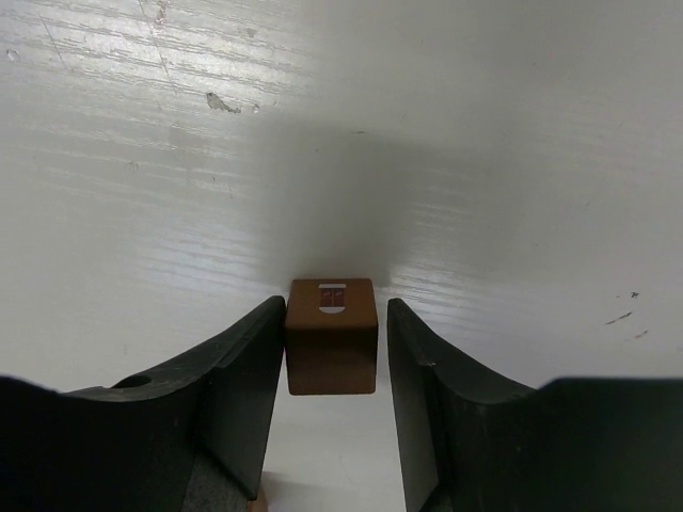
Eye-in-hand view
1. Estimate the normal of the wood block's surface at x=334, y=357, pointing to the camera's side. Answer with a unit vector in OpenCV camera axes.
[0.03, 0.37, -0.93]
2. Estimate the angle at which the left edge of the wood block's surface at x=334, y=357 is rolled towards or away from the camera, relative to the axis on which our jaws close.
4° towards the camera
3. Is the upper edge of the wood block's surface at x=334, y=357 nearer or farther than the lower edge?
nearer
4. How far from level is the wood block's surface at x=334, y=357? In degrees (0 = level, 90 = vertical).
5°
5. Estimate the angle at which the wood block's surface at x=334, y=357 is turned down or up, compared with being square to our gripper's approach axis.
28° up
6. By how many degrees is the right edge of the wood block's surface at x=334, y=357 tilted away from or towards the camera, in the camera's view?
1° away from the camera
